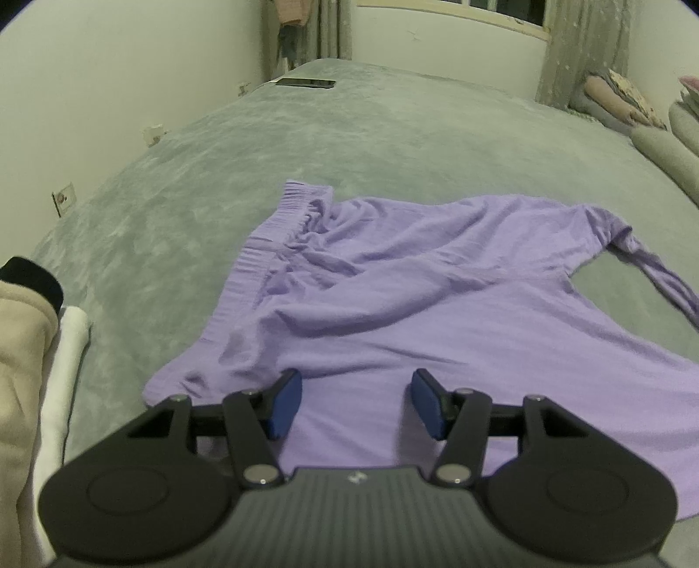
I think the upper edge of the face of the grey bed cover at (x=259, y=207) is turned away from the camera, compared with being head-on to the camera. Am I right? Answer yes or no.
Yes.
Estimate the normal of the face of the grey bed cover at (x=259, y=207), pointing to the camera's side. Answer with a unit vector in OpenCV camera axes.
x=0.05, y=-0.72, z=-0.69
